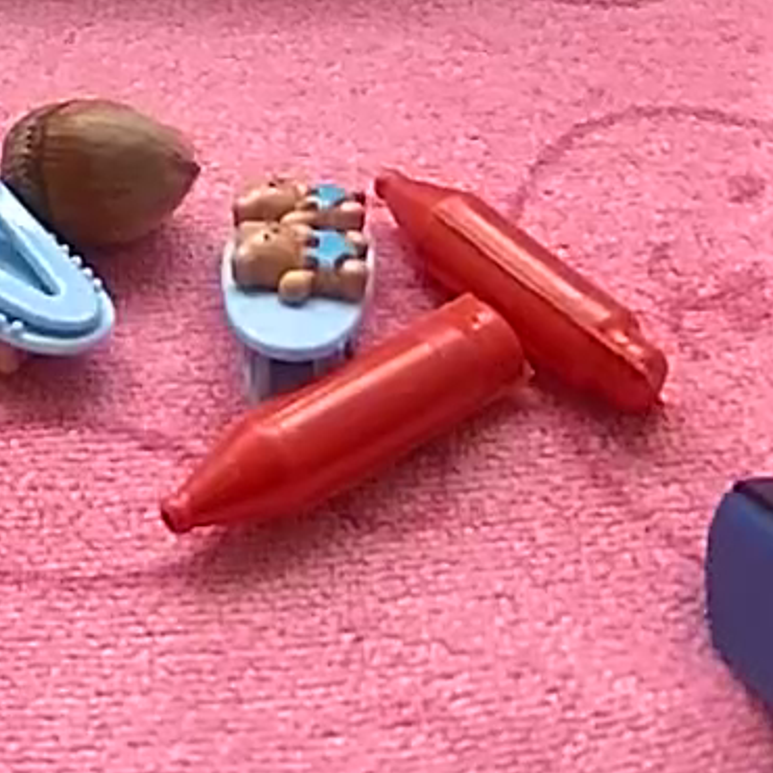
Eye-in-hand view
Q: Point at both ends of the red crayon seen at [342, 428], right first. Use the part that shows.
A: [517, 332] and [165, 521]
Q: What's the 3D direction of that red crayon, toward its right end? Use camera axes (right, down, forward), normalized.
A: [0.80, -0.43, 0.42]
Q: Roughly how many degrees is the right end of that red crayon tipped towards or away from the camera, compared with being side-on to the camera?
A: Away from the camera by 23°.
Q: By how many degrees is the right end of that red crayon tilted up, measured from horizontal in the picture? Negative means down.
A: 28
